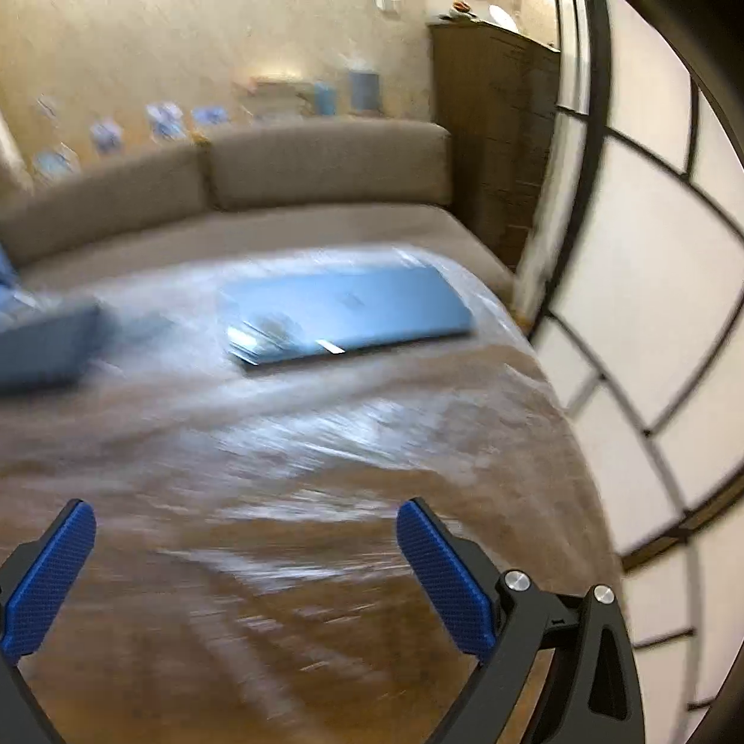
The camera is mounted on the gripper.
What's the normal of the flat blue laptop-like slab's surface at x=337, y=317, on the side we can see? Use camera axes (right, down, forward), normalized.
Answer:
(0.11, -0.68, -0.73)
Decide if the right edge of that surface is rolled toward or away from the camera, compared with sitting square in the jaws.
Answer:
toward the camera
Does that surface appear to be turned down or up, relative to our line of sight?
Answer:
up
